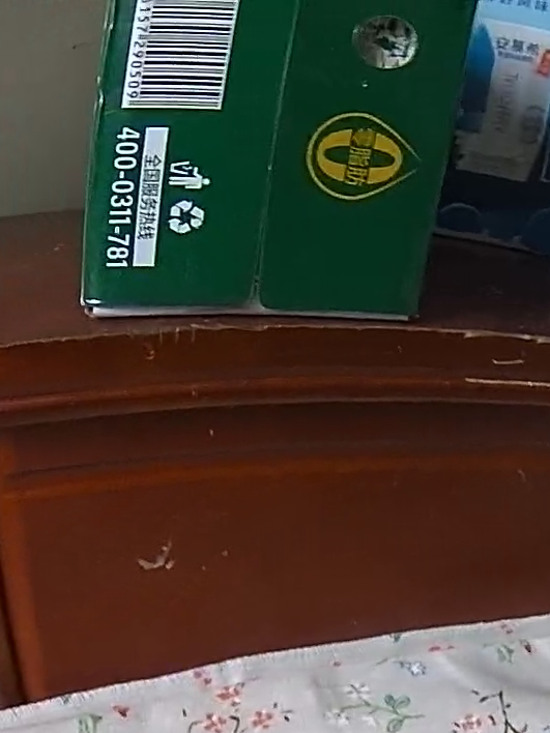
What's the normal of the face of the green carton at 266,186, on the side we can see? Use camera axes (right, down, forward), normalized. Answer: (0.15, 0.30, -0.94)
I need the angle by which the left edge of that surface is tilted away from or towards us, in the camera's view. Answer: 8° towards.
